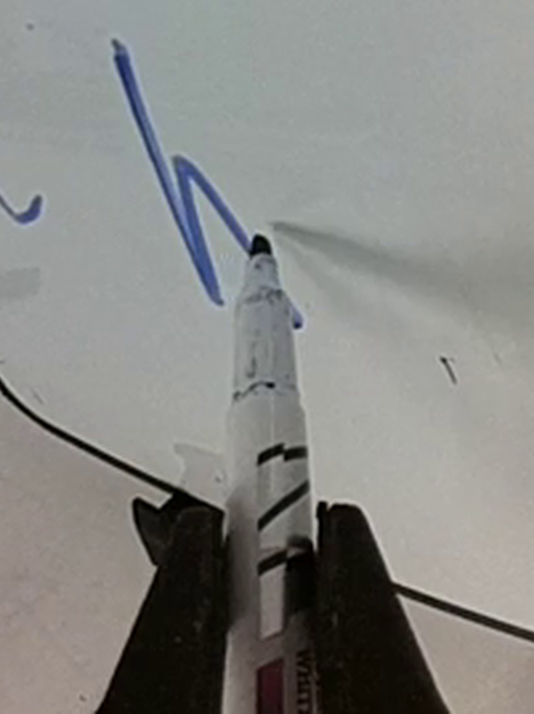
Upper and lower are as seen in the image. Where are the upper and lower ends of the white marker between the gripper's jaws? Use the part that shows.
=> (264, 237) and (271, 713)
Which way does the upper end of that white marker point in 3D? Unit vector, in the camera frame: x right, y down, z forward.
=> x=-0.01, y=-0.61, z=0.79
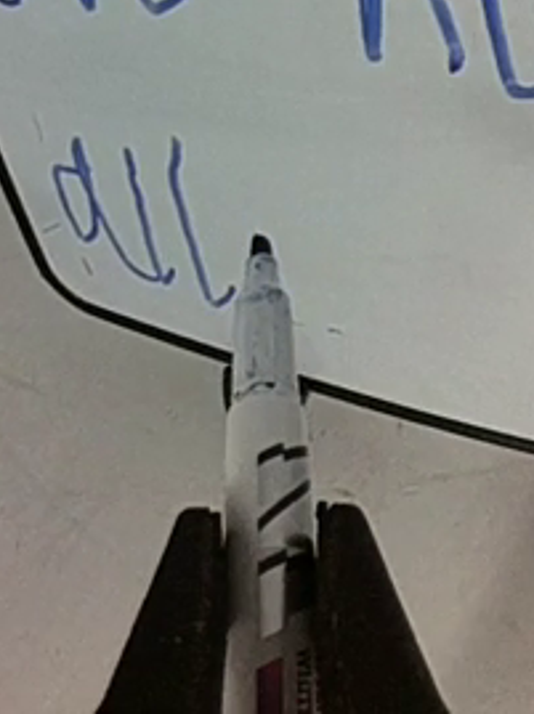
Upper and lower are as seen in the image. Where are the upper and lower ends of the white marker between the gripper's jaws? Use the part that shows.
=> (261, 237) and (272, 713)
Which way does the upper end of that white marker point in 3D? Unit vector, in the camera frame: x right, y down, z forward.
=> x=-0.02, y=-0.73, z=0.68
